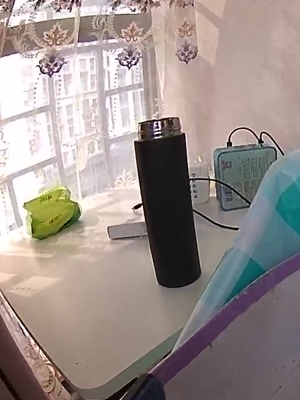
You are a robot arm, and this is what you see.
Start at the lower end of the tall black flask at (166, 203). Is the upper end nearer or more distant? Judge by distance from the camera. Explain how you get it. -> Ends: upper (156, 118); lower (182, 286)
Axis, lower to upper (right, down, forward): (-0.18, -0.95, -0.24)
Result: Nearer.
